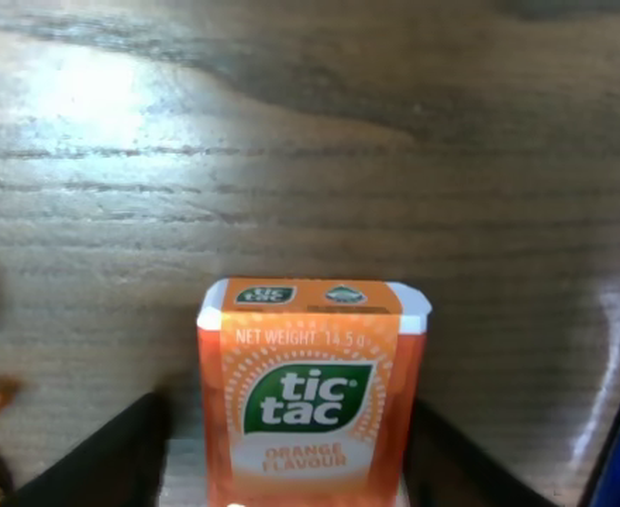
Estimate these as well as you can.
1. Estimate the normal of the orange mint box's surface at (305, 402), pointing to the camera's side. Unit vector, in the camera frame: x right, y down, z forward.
[0.11, 0.29, -0.95]
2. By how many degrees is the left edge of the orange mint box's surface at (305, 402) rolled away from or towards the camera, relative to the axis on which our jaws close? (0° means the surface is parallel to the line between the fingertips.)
towards the camera by 6°
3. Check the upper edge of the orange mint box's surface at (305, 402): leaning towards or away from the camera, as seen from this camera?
towards the camera
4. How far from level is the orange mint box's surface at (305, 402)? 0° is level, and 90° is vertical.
1°
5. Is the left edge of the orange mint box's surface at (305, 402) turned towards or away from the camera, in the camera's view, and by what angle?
towards the camera by 6°
